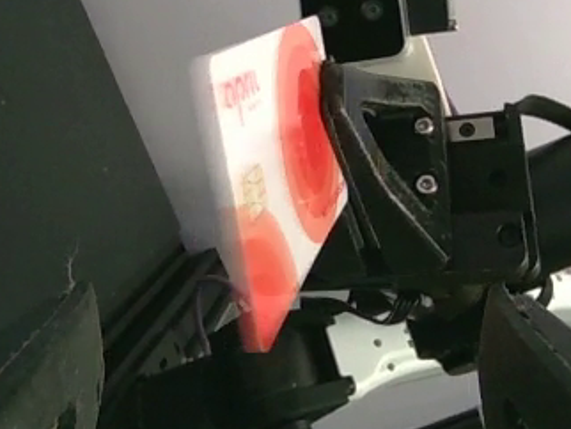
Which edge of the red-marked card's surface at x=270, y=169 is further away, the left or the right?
the right edge
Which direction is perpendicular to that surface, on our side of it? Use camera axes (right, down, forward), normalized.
[0.94, -0.05, -0.33]
